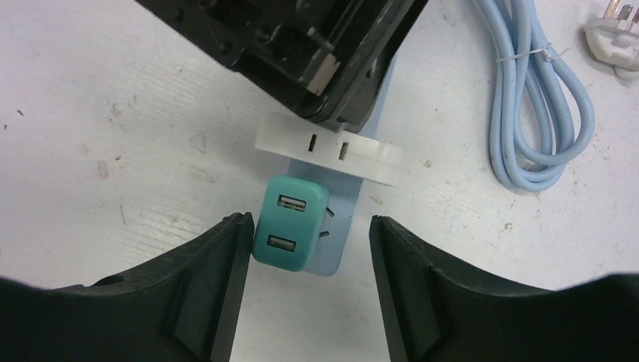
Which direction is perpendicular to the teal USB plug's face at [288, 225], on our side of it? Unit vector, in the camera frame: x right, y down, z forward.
x=-0.01, y=0.00, z=-1.00

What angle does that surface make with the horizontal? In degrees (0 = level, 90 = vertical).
10°

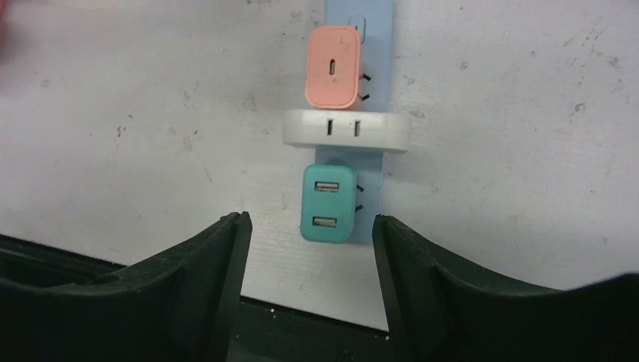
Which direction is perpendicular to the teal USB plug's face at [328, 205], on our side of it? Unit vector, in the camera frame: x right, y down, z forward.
x=-0.15, y=0.04, z=-0.99

